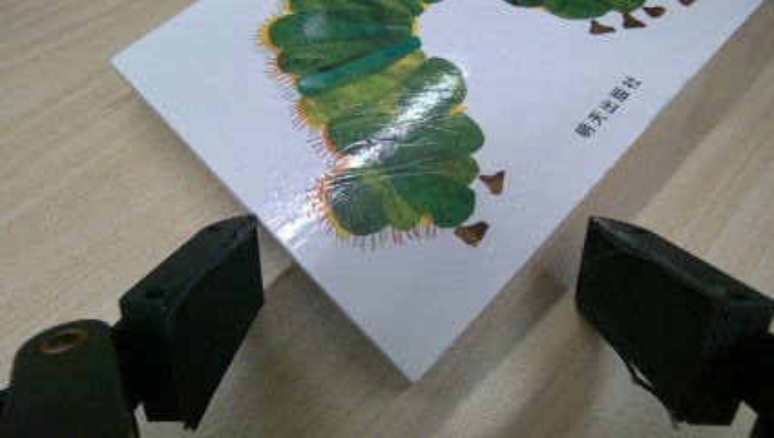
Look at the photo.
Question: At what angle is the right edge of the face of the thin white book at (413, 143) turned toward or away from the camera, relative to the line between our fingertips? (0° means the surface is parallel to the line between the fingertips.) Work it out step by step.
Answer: Normal (right, down, forward): x=-0.04, y=-0.38, z=-0.93
Line between the fingertips: x=1.00, y=0.01, z=0.00
Result: toward by 2°

